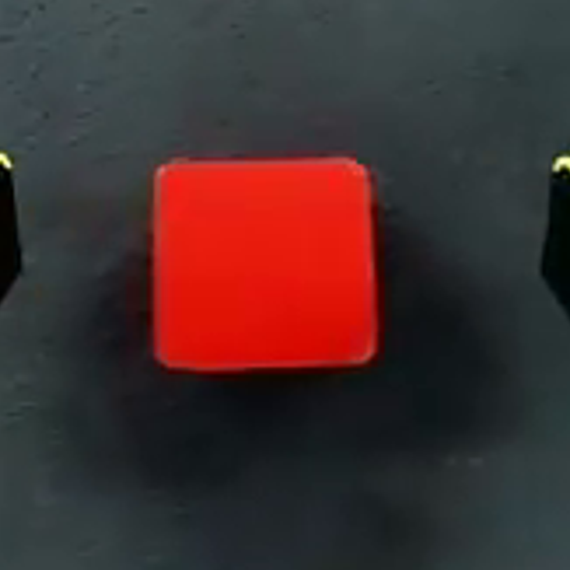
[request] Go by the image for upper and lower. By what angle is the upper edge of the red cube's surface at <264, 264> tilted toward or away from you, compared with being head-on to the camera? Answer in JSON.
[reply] {"direction": "away", "degrees": 1}
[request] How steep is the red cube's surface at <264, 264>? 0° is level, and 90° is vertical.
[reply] 0 degrees.
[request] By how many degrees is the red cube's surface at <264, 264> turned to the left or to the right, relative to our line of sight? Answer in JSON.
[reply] {"direction": "none", "degrees": 0}
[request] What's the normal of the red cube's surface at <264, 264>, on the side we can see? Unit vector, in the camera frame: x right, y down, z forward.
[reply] x=0.02, y=0.01, z=-1.00
